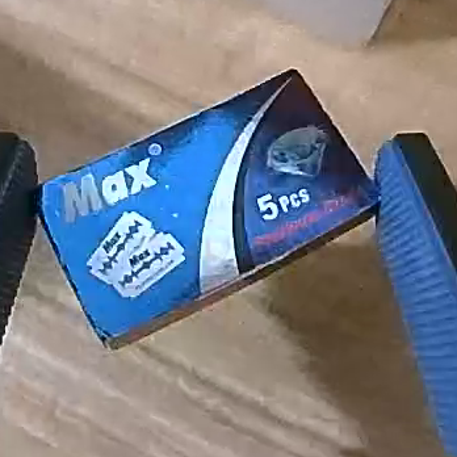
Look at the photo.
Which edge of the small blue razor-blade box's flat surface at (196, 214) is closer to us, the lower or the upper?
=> Lower.
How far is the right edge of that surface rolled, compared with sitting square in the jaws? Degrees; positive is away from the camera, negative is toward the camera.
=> 2
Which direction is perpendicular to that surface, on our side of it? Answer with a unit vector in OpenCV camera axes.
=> x=0.06, y=-0.28, z=-0.96
